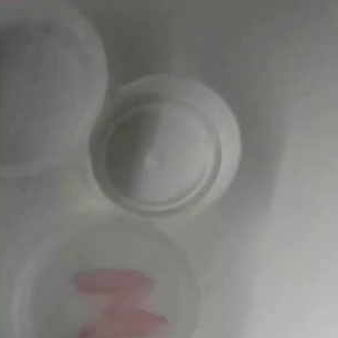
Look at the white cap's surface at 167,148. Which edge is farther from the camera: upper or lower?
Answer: The upper edge
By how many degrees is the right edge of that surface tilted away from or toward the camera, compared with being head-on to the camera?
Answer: 14° away from the camera
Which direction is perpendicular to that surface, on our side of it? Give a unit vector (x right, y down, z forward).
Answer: [0.24, -0.23, -0.94]
